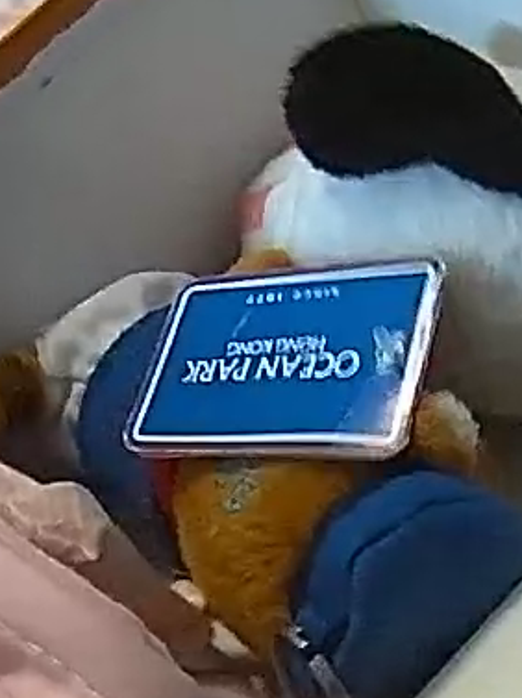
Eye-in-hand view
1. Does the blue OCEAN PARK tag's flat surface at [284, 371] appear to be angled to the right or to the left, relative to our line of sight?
To the left
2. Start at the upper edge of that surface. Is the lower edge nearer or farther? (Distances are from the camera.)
Nearer
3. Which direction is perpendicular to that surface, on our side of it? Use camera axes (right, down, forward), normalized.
x=-0.52, y=-0.47, z=-0.71
